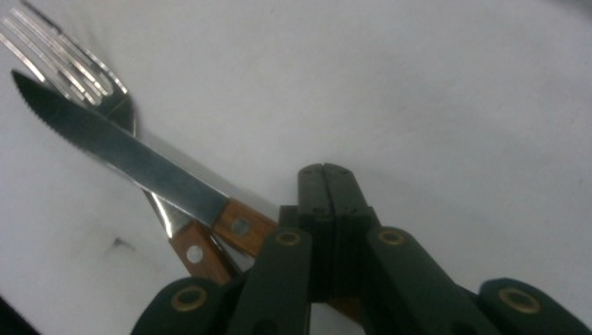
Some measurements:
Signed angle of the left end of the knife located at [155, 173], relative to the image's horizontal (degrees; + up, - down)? 32
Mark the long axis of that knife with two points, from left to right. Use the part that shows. [5, 78] and [265, 243]
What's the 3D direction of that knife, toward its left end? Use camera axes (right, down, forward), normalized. x=-0.85, y=-0.52, z=0.07
